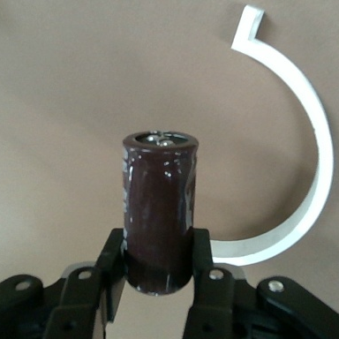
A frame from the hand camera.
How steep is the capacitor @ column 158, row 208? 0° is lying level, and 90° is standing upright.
1 degree
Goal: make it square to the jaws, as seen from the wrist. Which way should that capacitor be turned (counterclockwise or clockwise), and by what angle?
turn it counterclockwise by 2 degrees
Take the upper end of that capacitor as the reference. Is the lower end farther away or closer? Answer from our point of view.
farther away
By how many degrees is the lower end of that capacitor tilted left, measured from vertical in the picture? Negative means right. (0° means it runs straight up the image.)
0
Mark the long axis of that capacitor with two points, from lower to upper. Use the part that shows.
column 159, row 294 and column 157, row 131
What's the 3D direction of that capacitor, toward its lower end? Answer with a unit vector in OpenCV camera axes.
x=0.00, y=0.94, z=0.34
